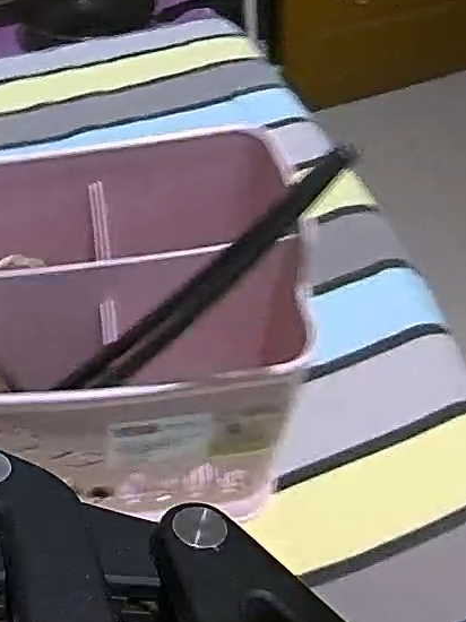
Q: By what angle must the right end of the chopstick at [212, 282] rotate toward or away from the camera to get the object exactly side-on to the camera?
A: Turn it away from the camera by 40 deg
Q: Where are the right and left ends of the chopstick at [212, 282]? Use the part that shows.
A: [349, 148] and [63, 402]
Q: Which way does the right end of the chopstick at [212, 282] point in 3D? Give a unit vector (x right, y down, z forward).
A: (0.64, -0.49, -0.60)
